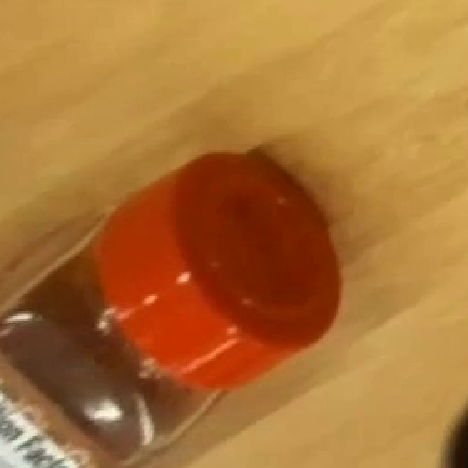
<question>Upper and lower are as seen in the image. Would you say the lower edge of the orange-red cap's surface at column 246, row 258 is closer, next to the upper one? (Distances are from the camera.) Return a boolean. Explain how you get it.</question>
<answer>Normal (right, down, forward): [0.67, -0.36, -0.65]
Result: True</answer>
